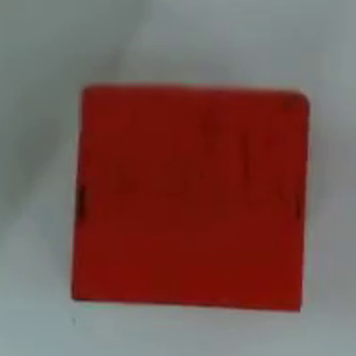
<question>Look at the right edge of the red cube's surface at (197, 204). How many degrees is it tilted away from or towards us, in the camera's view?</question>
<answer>away from us by 5°</answer>
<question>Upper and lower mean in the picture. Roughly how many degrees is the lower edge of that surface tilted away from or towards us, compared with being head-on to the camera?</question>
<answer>towards us by 6°</answer>
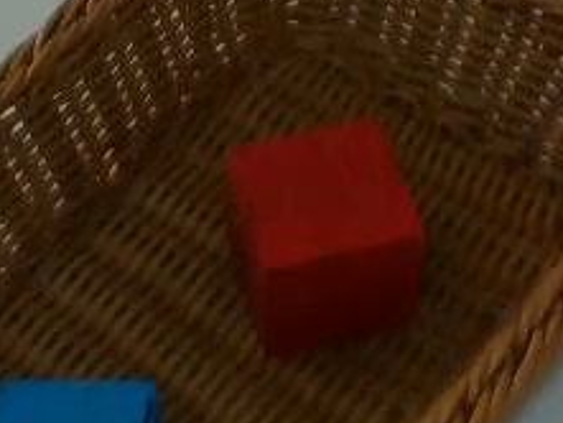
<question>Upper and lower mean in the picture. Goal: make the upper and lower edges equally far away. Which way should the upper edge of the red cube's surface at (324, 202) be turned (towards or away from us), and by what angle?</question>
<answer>turn it towards us by 37°</answer>
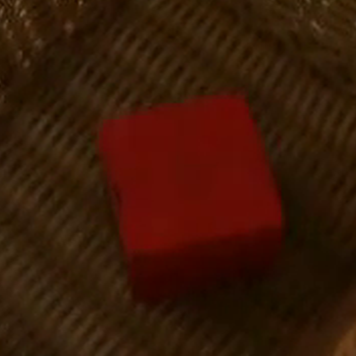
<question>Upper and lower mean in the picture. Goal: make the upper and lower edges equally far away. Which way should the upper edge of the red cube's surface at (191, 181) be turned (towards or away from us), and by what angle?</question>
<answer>turn it towards us by 24°</answer>
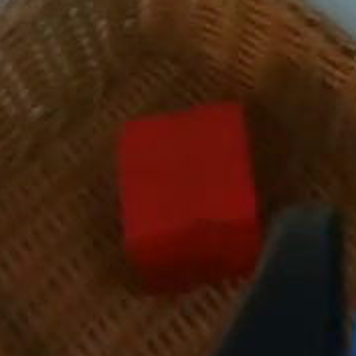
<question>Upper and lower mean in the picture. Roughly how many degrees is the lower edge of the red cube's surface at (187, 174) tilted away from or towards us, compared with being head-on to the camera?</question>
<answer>towards us by 28°</answer>
